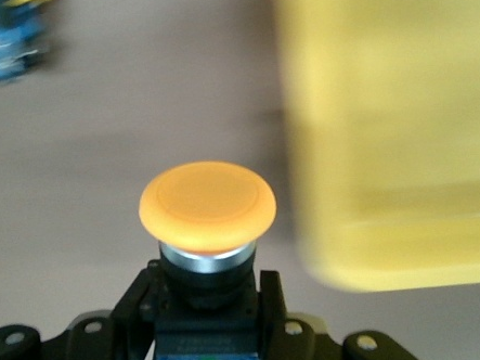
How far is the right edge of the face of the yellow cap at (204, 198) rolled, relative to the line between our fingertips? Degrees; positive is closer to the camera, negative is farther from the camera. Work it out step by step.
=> Normal (right, down, forward): x=-0.02, y=-0.75, z=-0.66
Line between the fingertips: x=1.00, y=-0.01, z=0.01
Result: 1
